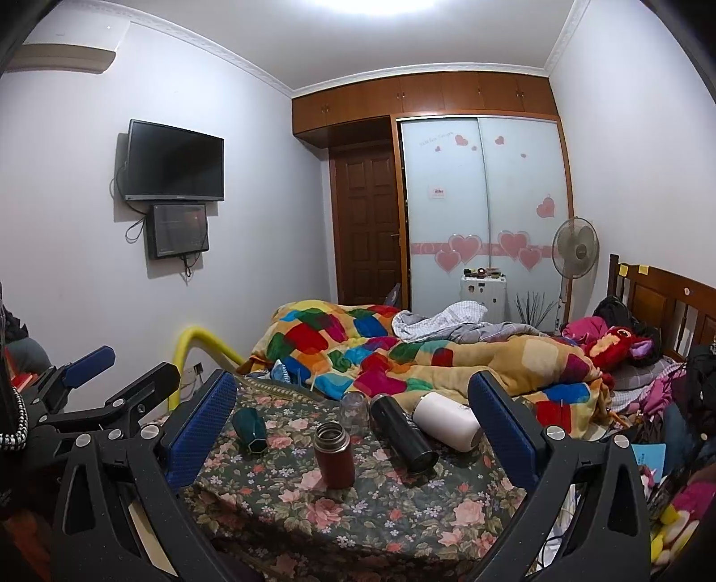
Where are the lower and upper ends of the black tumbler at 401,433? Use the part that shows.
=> 429,469 and 374,396
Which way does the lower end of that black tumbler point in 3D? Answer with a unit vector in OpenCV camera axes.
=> (0.32, 0.19, -0.93)
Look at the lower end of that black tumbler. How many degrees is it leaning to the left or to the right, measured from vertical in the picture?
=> to the right by 37°
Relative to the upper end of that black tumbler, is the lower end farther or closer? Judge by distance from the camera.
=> closer
